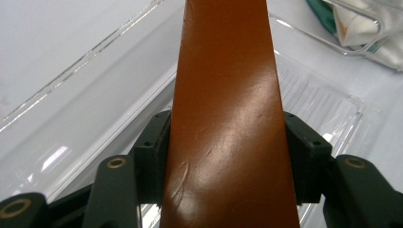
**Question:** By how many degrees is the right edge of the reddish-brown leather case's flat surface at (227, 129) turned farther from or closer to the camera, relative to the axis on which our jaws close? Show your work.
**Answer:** Normal (right, down, forward): [-0.03, -0.40, -0.92]
Line between the fingertips: [1.00, 0.00, 0.00]
Result: Closer to the camera by 2°

